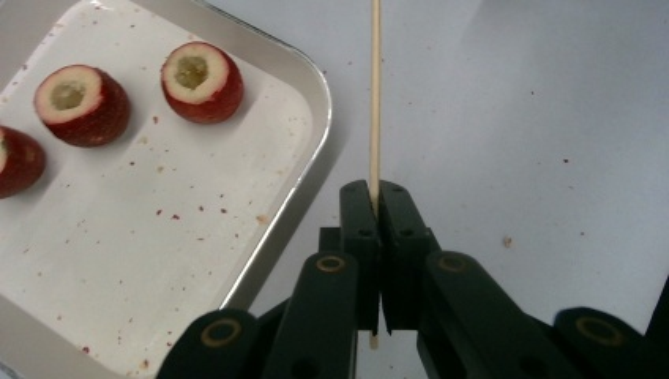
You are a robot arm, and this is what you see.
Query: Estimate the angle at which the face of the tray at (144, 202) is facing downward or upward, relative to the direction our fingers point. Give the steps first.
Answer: Normal (right, down, forward): [-0.04, -0.18, -0.98]
Fingers: [0.00, -0.30, 0.95]
Result: 28° upward
